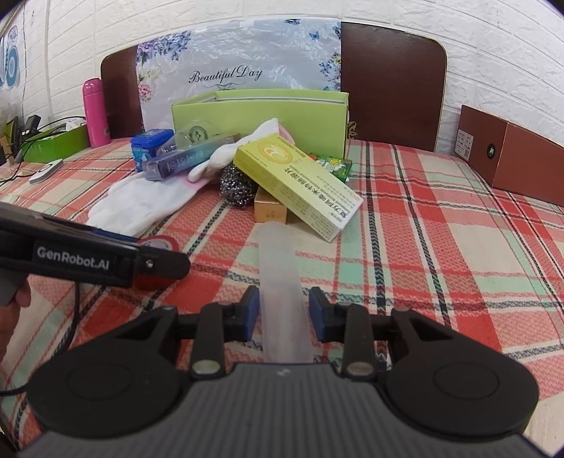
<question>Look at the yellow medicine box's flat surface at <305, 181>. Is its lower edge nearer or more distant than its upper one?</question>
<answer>nearer</answer>
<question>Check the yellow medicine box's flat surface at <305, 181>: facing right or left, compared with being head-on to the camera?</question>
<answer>right</answer>
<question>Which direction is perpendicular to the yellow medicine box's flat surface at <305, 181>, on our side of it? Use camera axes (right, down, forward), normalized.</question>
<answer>x=0.38, y=-0.60, z=-0.70</answer>
